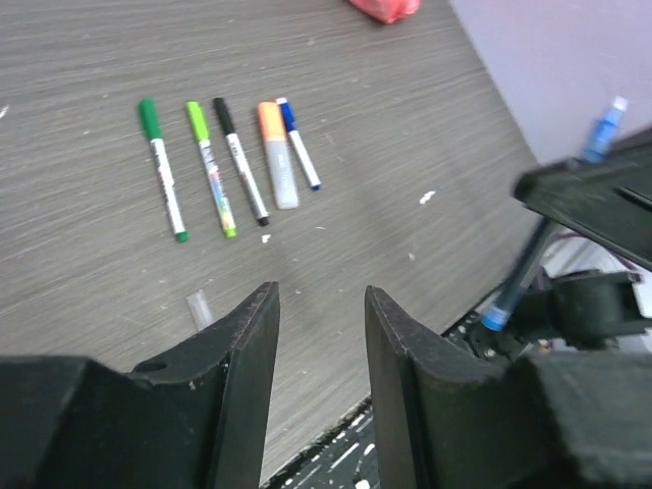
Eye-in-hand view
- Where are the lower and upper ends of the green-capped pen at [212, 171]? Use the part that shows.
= [232, 237] and [191, 100]
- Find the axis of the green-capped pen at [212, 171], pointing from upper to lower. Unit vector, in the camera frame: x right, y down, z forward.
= [0.31, 0.94, -0.13]
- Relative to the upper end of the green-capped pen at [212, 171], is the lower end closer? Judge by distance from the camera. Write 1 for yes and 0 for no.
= 1
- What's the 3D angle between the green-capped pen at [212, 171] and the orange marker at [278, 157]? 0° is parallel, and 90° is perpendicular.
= 7°
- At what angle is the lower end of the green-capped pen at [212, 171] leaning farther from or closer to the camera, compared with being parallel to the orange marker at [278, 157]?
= Closer by 1°
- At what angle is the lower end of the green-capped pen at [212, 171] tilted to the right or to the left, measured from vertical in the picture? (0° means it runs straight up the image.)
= Right by 17°
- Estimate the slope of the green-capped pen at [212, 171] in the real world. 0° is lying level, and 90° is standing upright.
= 0°
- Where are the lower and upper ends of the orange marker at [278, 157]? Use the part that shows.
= [288, 209] and [267, 101]
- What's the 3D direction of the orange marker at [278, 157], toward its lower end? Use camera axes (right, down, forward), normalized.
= [0.20, 0.97, -0.13]
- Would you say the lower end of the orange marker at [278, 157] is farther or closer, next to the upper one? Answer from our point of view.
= Closer
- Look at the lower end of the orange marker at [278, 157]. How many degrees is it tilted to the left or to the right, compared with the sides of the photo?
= Right by 11°
